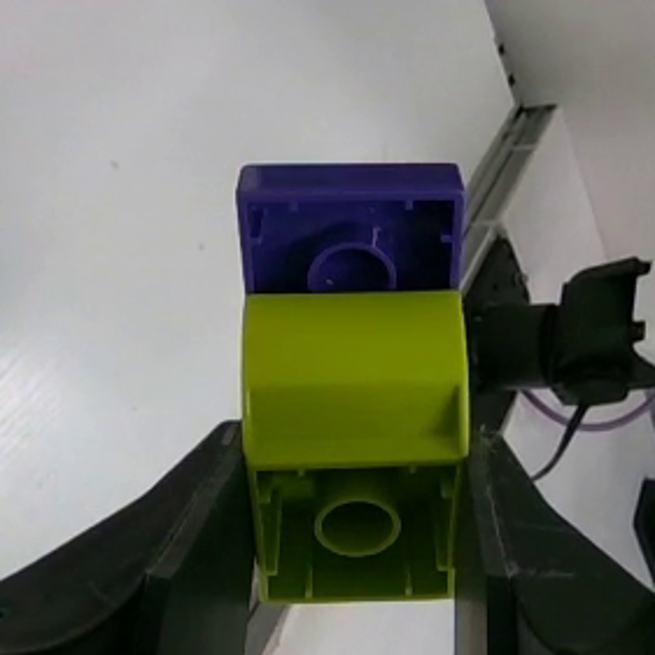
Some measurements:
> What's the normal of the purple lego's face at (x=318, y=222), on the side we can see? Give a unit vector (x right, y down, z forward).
x=0.03, y=0.57, z=-0.82
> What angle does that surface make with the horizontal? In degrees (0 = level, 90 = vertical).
62 degrees
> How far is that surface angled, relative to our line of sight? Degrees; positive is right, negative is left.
1
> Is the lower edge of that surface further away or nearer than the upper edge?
Further away
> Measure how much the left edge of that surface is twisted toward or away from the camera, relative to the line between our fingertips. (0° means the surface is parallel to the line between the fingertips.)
5 degrees toward the camera
